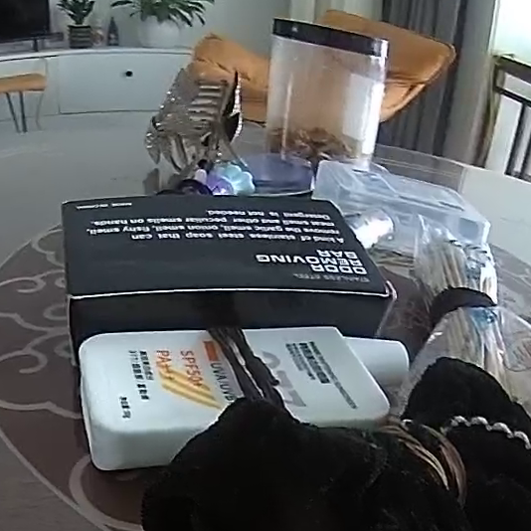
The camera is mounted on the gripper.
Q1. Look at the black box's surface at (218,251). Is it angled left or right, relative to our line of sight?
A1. Right

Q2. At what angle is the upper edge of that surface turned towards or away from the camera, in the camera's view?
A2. Away by 54°

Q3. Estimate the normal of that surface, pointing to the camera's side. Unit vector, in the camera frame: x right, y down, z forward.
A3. x=0.17, y=-0.79, z=-0.59

